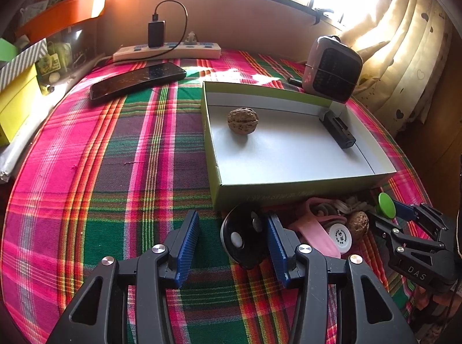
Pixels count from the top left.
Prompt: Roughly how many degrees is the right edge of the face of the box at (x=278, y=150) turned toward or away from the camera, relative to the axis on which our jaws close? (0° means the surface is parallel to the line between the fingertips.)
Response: 10° away

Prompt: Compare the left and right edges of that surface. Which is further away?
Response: Right

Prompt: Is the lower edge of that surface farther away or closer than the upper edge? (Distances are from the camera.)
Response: Closer

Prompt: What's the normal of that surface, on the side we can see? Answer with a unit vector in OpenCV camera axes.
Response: x=0.18, y=-0.59, z=-0.79

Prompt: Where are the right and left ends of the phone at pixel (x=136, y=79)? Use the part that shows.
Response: (x=185, y=68) and (x=89, y=96)

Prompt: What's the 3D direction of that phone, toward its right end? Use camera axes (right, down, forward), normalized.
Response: x=0.77, y=-0.41, z=0.49

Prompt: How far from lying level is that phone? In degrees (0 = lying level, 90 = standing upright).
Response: 0°

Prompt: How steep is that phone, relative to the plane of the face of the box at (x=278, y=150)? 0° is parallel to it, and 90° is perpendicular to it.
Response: 0°

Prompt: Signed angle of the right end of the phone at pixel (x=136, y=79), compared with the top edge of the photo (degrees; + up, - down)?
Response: 16

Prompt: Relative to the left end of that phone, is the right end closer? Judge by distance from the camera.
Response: Nope

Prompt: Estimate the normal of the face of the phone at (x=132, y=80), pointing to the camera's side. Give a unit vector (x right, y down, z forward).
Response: x=0.17, y=-0.60, z=-0.78

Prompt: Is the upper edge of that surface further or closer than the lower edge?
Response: Further

